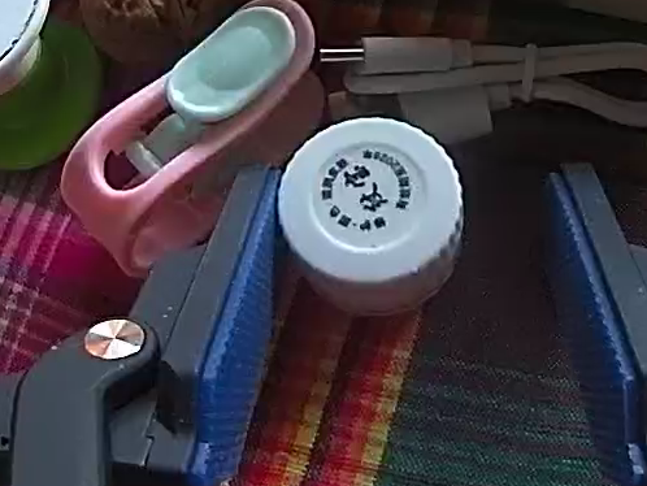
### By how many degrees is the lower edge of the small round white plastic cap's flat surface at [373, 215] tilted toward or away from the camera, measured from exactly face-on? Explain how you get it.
Normal (right, down, forward): x=-0.14, y=-0.33, z=-0.93
Result: 22 degrees toward the camera.

